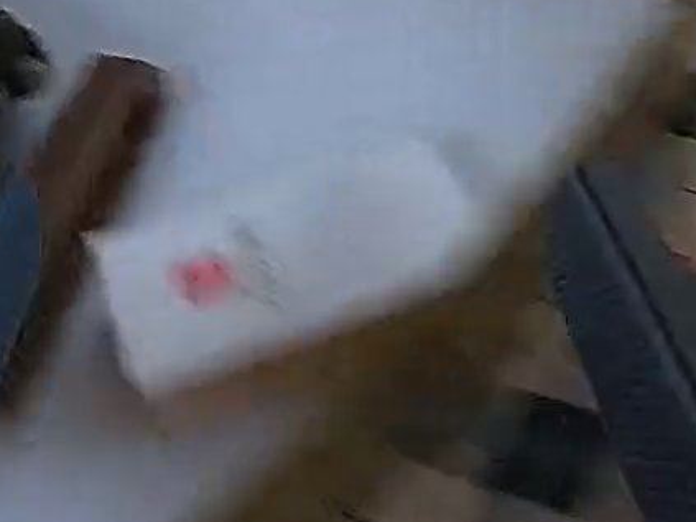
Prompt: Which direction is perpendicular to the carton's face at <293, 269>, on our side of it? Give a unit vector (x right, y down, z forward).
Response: (-0.09, -0.59, -0.81)

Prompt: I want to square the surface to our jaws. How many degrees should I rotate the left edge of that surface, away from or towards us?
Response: Turn it 8 deg towards us

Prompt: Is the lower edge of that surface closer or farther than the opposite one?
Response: Closer

